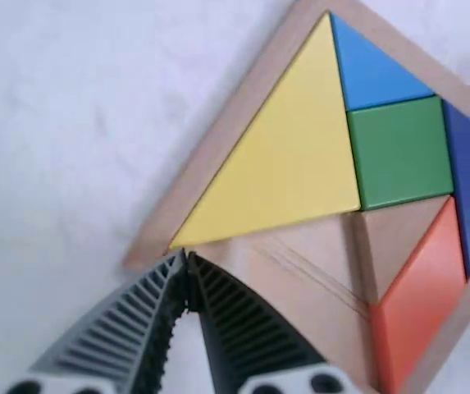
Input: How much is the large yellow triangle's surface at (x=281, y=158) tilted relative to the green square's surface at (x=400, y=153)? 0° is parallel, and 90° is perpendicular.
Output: 1 degree
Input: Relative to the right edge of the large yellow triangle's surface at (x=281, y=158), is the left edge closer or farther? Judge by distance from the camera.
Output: closer
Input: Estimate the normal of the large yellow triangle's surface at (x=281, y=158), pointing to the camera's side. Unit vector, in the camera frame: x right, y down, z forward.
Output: x=0.14, y=-0.02, z=-0.99
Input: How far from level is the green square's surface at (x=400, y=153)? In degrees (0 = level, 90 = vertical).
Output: 3 degrees
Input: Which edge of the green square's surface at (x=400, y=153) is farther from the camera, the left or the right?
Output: right
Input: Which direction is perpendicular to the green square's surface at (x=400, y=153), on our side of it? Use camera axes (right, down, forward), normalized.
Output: x=0.14, y=-0.01, z=-0.99
